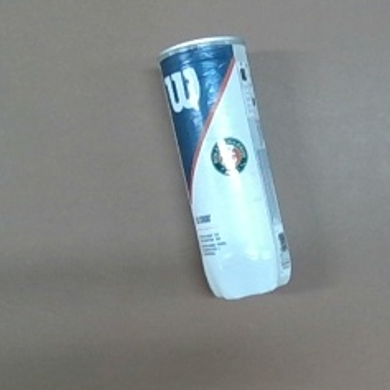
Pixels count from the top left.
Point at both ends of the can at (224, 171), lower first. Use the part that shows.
(246, 296) and (201, 39)
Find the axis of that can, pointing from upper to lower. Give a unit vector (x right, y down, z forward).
(0.17, 0.99, -0.01)
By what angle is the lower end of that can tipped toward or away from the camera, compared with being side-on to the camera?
toward the camera by 2 deg
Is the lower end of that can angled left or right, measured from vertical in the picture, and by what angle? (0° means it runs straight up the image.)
right by 10 deg
